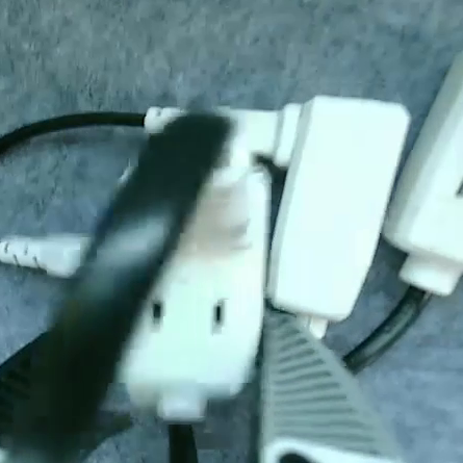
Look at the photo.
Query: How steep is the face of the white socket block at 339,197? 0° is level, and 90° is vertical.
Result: 3°.
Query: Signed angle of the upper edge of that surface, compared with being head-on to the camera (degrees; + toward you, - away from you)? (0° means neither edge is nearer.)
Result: 3
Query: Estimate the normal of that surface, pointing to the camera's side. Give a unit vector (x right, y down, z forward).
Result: x=-0.05, y=0.11, z=-0.99
